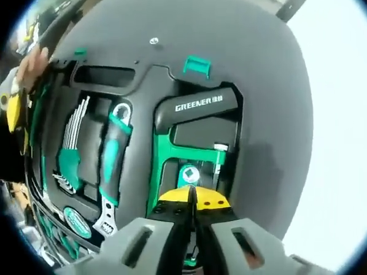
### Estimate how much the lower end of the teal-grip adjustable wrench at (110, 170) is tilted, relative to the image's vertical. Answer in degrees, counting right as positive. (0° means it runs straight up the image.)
-7

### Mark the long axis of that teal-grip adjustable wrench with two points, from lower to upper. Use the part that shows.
(110, 237) and (125, 103)

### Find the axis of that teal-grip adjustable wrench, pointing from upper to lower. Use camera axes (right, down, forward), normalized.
(-0.23, 0.97, -0.06)

